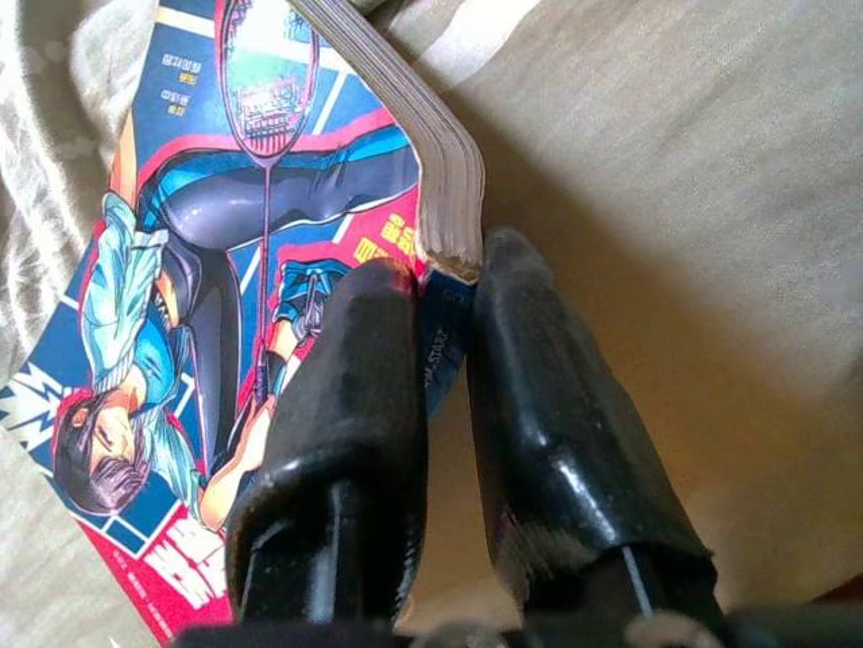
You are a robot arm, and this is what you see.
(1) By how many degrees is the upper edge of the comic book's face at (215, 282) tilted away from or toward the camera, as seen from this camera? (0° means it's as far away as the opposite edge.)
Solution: 3 degrees toward the camera.
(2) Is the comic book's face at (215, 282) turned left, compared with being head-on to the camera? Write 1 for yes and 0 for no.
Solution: 1
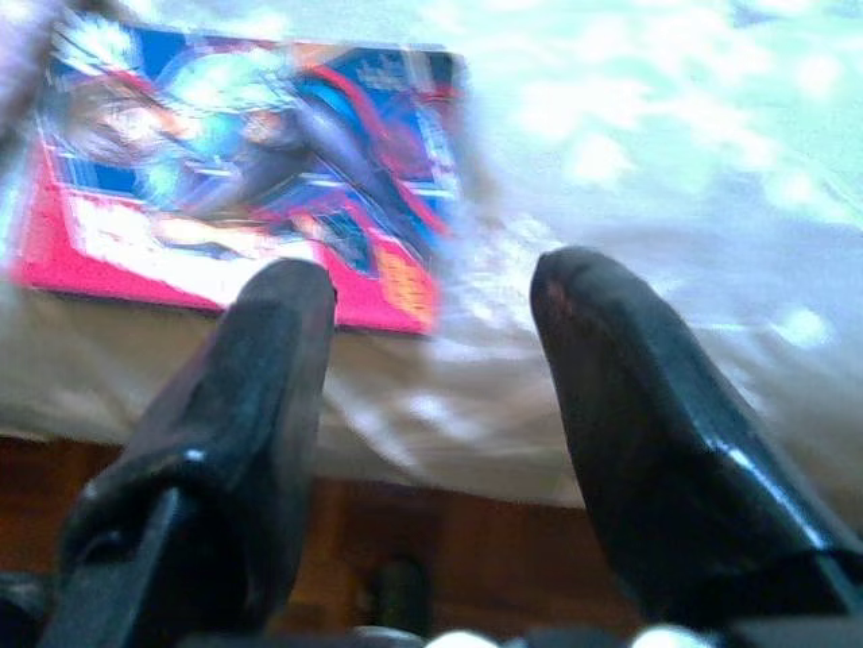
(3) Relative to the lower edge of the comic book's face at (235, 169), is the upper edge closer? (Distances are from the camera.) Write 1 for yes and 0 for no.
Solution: 0
